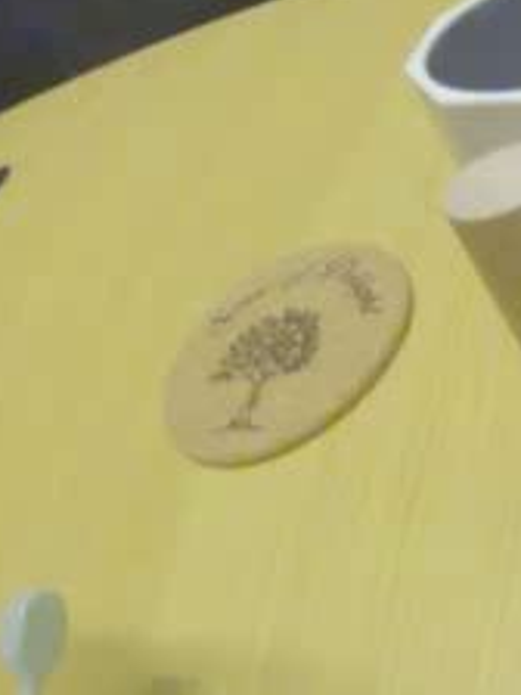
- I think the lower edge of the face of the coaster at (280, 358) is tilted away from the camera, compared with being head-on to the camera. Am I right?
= no
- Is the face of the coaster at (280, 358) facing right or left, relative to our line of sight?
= left
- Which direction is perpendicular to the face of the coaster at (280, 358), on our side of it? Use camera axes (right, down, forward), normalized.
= (-0.54, -0.63, -0.56)
